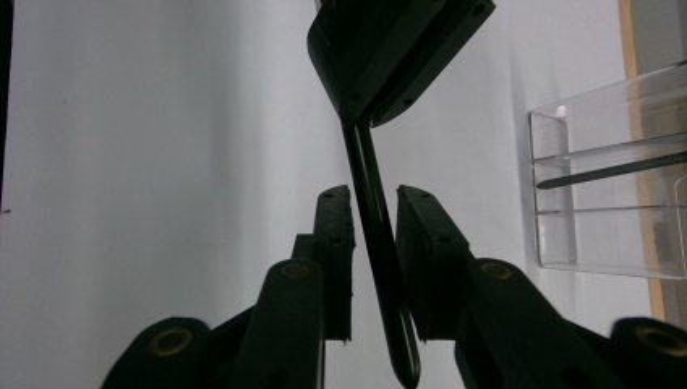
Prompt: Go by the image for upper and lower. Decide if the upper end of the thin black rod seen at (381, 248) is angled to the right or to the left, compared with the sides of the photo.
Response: To the left.

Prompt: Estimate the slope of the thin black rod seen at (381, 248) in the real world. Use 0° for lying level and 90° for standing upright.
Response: 5°.

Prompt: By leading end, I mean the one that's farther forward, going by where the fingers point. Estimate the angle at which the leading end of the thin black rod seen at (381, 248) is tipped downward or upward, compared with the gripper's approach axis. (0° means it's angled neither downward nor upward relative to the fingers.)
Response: Upward by 66°.

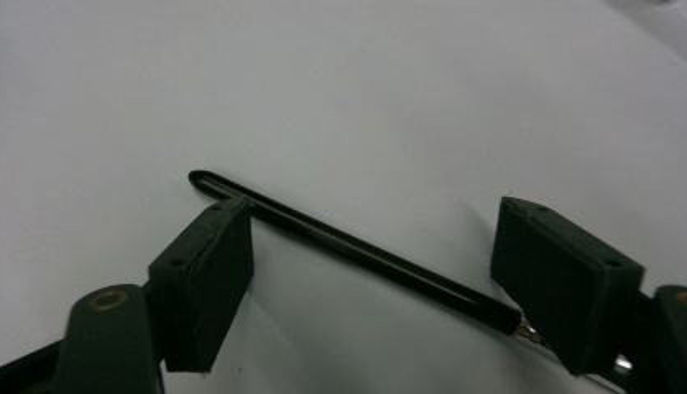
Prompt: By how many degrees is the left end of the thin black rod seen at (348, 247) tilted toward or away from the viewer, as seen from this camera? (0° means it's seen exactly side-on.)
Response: Away from the viewer by 5°.

